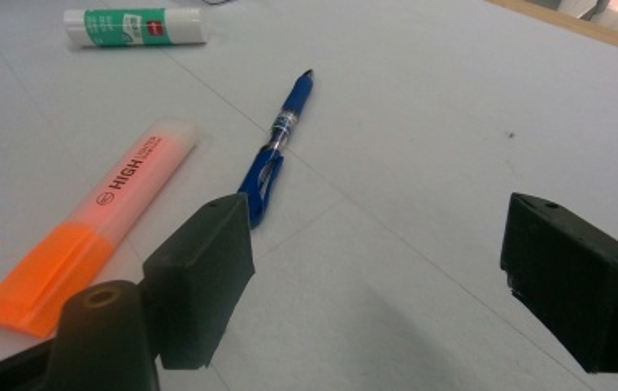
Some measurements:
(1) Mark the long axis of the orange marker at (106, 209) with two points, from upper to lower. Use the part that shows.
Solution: (182, 118) and (7, 326)
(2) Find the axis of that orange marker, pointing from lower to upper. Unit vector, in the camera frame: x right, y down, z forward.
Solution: [0.25, -0.73, 0.64]
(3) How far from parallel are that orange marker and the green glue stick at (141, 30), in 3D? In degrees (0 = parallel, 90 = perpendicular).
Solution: 72 degrees
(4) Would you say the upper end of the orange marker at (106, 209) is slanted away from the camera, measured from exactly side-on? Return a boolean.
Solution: true
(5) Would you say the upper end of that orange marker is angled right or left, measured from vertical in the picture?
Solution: right
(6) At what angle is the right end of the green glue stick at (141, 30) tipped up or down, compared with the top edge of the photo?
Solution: 0 degrees
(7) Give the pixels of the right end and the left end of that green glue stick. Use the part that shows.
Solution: (205, 29) and (66, 29)
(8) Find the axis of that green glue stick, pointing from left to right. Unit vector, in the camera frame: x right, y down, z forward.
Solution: [1.00, -0.06, 0.03]
